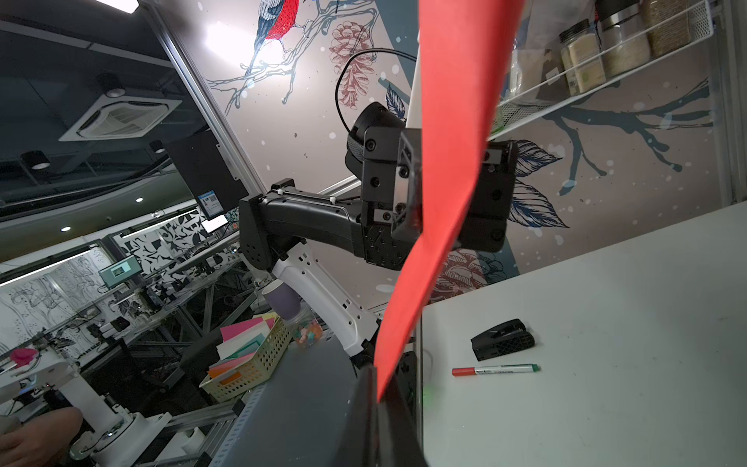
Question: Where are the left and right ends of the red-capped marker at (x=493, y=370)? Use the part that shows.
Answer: (x=451, y=372) and (x=540, y=367)

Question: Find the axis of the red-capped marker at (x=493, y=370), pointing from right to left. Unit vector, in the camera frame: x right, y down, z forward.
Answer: [-0.84, 0.28, 0.47]

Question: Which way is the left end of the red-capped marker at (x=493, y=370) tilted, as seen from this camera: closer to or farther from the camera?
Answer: Farther.

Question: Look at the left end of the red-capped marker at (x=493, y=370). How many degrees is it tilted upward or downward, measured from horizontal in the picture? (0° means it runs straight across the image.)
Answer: Down by 3°.

